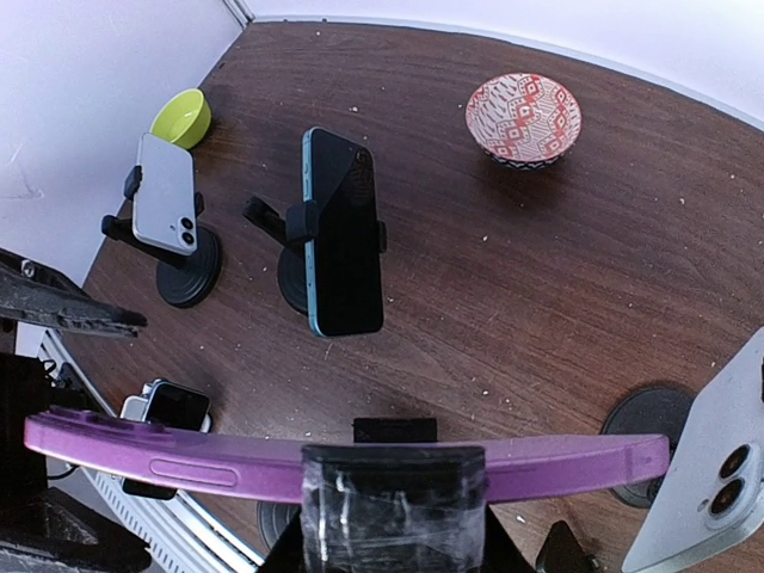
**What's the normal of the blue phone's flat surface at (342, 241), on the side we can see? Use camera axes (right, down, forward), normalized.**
[0.78, -0.10, -0.61]

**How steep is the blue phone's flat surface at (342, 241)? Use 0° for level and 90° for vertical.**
69 degrees

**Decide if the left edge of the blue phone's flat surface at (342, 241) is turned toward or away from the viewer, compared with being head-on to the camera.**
toward

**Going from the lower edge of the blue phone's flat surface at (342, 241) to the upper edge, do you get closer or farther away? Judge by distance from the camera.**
farther away

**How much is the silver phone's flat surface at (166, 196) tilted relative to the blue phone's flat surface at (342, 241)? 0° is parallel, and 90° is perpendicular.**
25 degrees

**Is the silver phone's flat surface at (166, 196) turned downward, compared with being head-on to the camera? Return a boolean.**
false

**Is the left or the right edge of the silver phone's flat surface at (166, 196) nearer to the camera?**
left

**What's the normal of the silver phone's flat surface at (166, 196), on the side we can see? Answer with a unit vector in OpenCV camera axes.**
[0.80, -0.46, -0.39]

